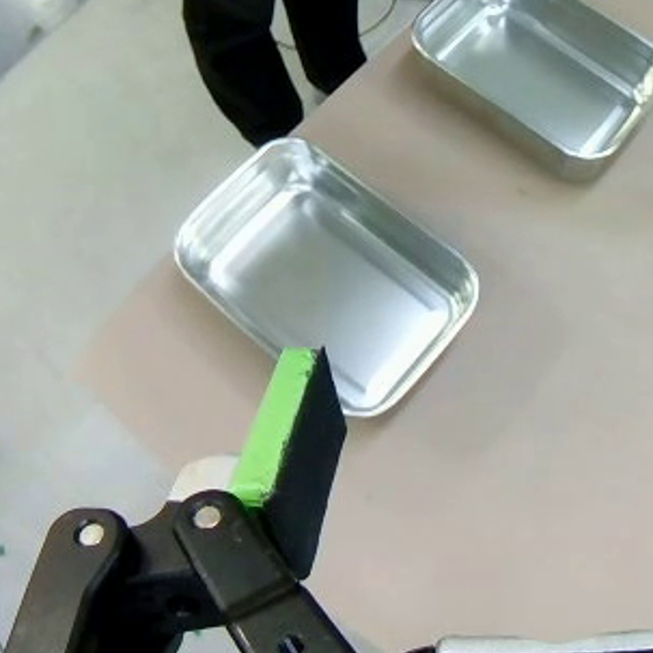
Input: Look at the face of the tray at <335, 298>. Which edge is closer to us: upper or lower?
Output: The lower edge
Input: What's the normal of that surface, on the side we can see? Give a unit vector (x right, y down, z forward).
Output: x=-0.12, y=-0.26, z=-0.96
